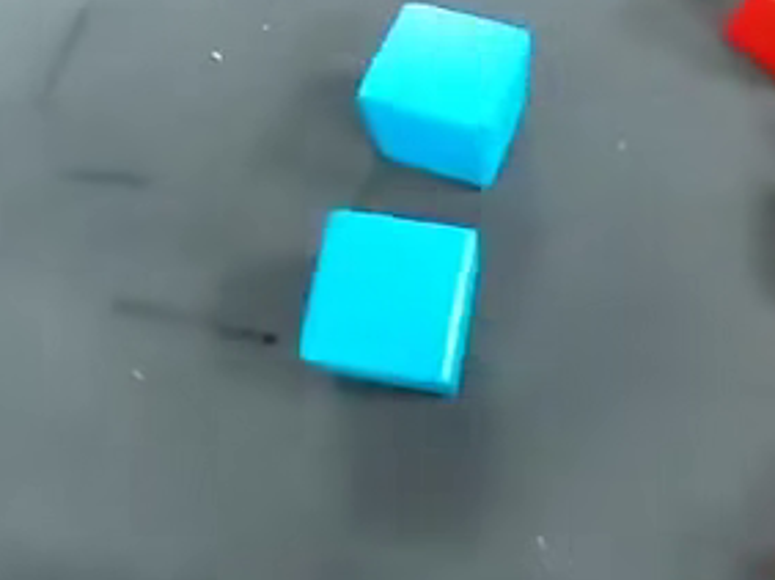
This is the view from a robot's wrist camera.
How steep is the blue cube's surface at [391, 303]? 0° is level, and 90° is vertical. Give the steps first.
Normal (right, down, forward): [-0.15, -0.23, -0.96]
Up: [-0.16, -0.24, -0.96]
Result: 1 degree.
